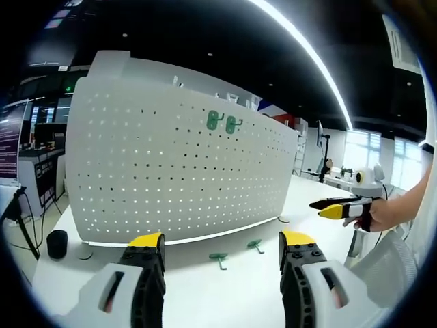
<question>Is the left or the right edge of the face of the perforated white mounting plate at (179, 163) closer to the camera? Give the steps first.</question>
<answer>Normal (right, down, forward): [0.51, 0.20, -0.83]
Result: The left edge</answer>
